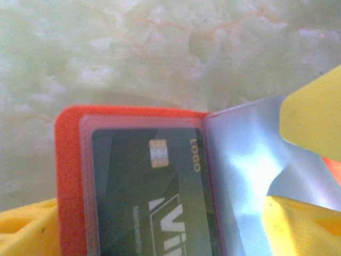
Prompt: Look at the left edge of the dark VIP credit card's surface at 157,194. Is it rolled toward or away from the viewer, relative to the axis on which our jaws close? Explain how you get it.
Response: Normal (right, down, forward): [0.52, -0.18, -0.84]
Line between the fingertips: [1.00, 0.01, -0.02]
Result: Toward

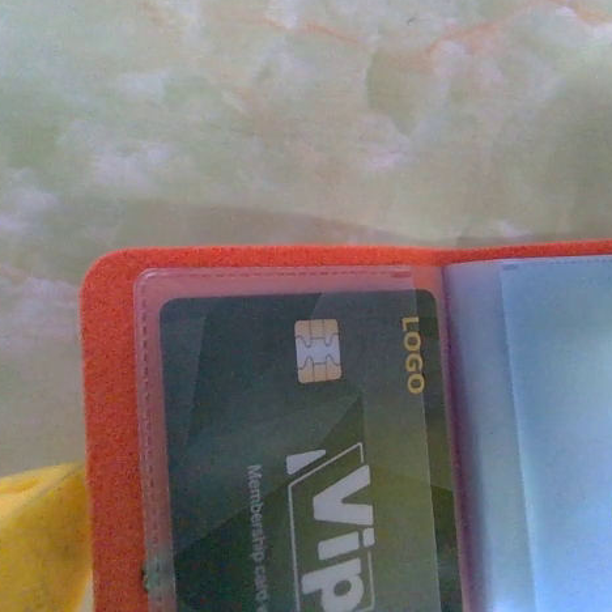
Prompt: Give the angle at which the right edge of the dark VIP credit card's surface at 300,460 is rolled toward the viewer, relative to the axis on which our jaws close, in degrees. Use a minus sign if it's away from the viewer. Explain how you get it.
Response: Normal (right, down, forward): [0.31, -0.09, -0.95]
Line between the fingertips: [0.99, 0.01, -0.12]
Result: -25

